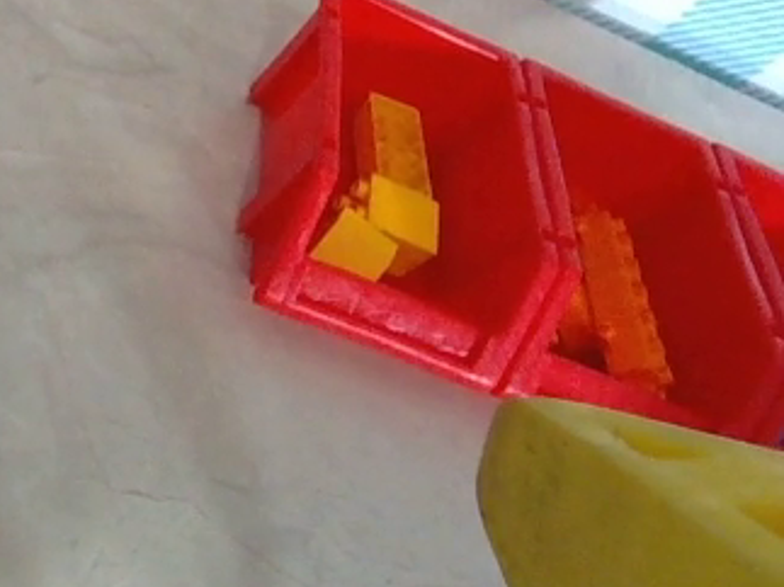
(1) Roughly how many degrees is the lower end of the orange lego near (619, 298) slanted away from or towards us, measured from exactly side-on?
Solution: Towards us by 34°
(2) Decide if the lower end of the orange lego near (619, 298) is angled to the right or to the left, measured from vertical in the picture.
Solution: To the right
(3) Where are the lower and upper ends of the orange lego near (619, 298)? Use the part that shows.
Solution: (644, 395) and (595, 206)
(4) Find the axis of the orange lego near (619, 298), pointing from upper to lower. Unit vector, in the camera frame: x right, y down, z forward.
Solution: [0.02, 0.83, -0.56]
